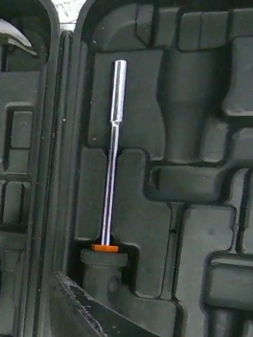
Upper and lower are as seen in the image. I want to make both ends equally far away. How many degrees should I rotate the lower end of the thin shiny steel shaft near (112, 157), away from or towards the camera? turn it 11 degrees away from the camera
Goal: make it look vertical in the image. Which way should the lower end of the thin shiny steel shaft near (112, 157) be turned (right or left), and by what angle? turn it 5 degrees right
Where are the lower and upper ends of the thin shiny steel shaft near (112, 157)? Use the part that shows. (105, 245) and (121, 60)
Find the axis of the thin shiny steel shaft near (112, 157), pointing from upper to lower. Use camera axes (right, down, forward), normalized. x=-0.06, y=0.99, z=-0.16
